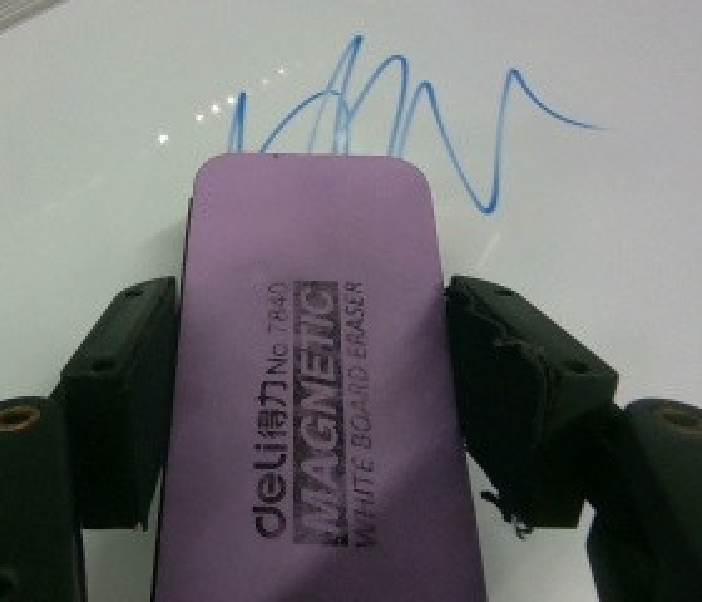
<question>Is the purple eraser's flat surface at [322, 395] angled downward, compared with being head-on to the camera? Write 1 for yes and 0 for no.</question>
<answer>0</answer>
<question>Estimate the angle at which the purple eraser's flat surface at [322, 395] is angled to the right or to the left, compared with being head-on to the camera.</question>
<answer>6 degrees to the right.</answer>
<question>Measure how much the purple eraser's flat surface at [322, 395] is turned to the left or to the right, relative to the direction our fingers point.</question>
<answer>0 degrees.</answer>
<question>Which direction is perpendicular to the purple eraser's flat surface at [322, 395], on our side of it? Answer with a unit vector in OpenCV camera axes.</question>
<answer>x=0.15, y=-0.45, z=-0.88</answer>
